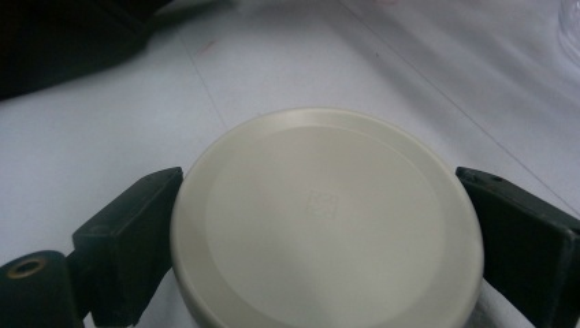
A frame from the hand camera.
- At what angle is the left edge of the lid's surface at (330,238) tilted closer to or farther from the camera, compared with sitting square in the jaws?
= 1° farther
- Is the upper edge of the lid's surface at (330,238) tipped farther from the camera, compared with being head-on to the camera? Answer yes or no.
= yes
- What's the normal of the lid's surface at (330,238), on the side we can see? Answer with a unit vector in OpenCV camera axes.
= x=-0.01, y=-0.57, z=-0.82
